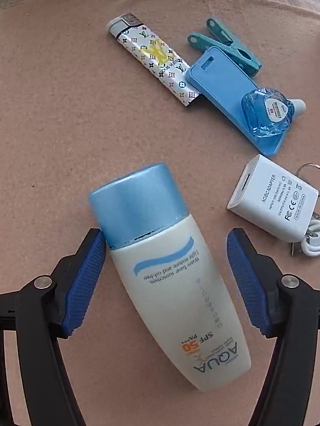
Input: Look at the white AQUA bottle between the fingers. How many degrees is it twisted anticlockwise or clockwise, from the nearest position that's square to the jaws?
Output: anticlockwise by 26 degrees
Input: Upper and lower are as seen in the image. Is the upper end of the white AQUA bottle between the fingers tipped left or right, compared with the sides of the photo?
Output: left
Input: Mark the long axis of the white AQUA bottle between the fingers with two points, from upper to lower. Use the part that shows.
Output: (124, 176) and (226, 383)
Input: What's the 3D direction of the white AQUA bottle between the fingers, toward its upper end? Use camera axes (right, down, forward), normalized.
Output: [-0.41, -0.91, -0.04]
